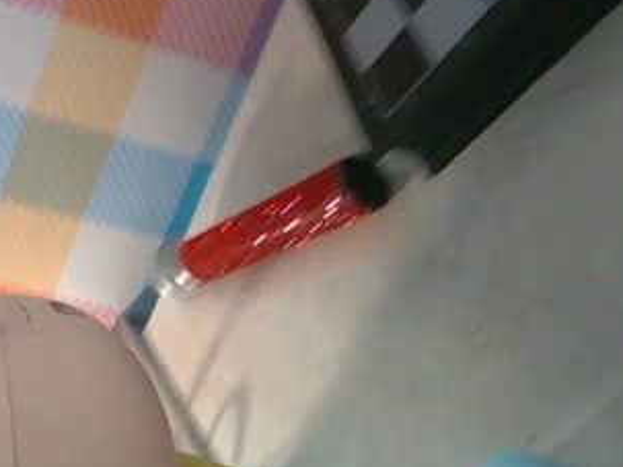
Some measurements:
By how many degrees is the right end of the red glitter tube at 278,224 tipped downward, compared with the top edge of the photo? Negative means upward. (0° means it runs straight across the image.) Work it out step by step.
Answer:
Ends: right 385,175; left 177,270
Result: -25
